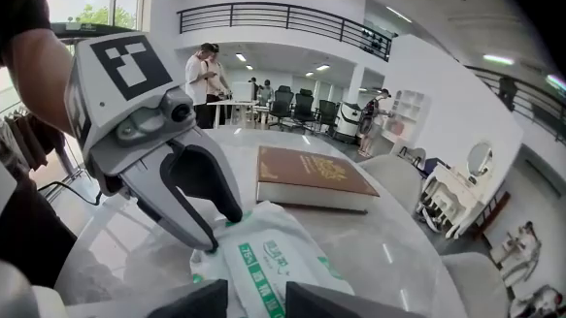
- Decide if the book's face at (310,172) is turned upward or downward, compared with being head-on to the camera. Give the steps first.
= Normal (right, down, forward): (0.18, -0.90, -0.39)
Result: Upward
